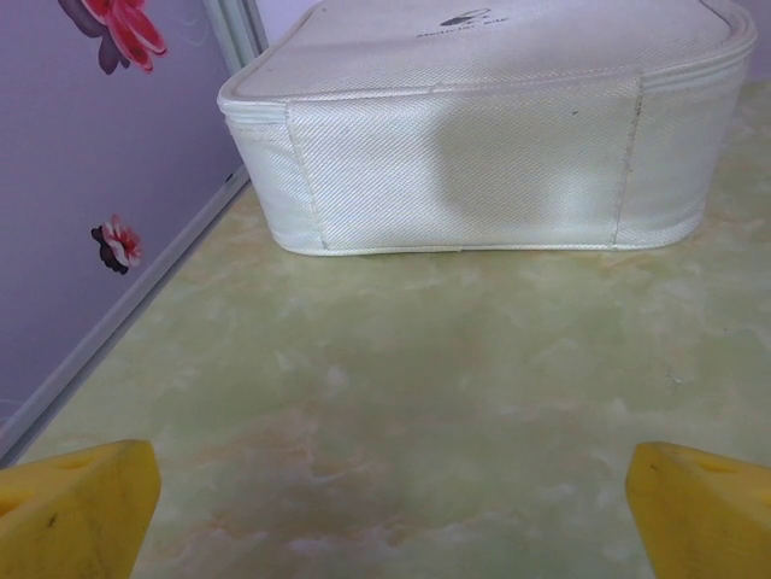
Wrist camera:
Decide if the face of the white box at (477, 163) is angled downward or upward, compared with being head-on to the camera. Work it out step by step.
Normal (right, down, forward): (-0.19, 0.67, -0.72)
Result: down
